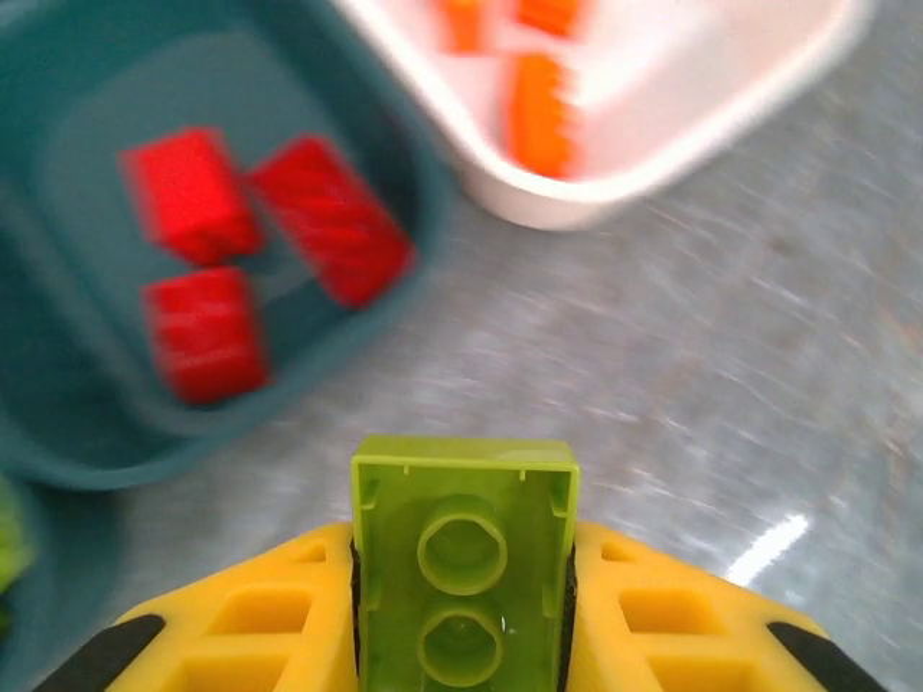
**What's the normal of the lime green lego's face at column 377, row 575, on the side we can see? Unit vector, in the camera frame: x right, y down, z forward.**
[0.01, 0.14, -0.99]

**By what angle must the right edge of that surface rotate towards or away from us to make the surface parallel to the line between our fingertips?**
Turn it towards us by 1°.

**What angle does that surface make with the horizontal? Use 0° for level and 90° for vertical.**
16°.

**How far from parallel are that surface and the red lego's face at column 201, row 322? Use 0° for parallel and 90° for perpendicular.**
15°.

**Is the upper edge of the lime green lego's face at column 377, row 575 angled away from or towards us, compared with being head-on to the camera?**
Towards us.

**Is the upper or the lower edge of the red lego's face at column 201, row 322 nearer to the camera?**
The lower edge.

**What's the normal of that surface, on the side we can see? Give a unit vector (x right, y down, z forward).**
[0.06, -0.13, -0.99]

